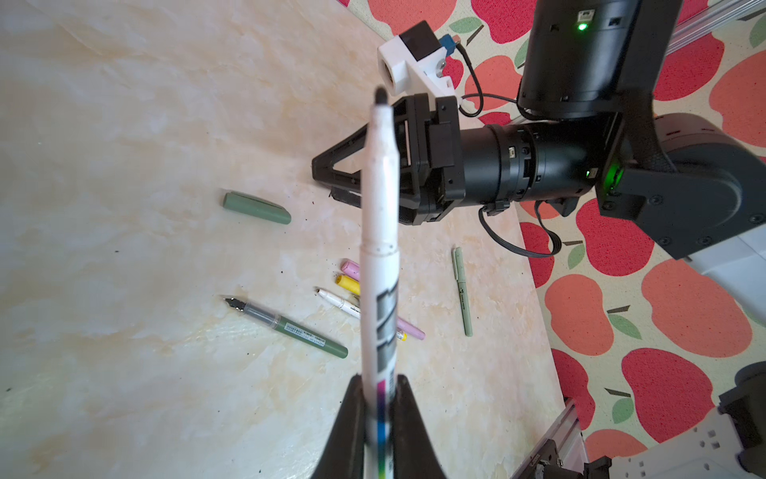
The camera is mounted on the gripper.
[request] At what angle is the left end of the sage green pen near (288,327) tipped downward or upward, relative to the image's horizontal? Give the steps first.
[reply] Ends: left (225,298); right (347,354)
Result: 25 degrees upward
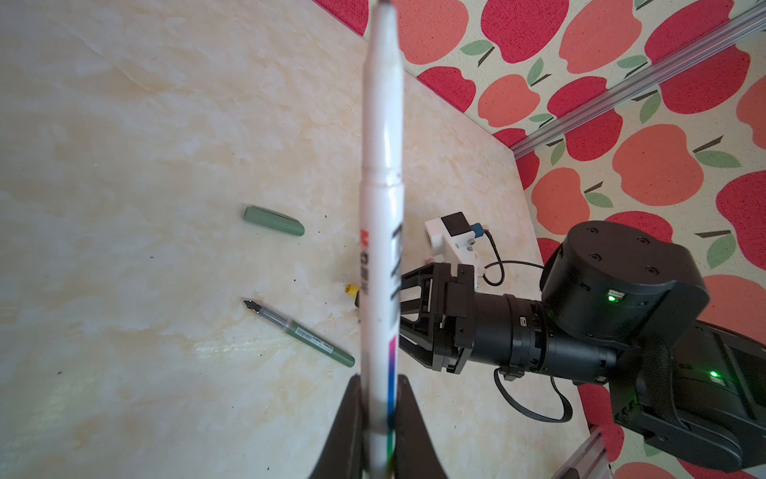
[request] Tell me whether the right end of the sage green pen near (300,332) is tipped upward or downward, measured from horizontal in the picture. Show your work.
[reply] Ends: right (354,363); left (243,300)
Result: downward
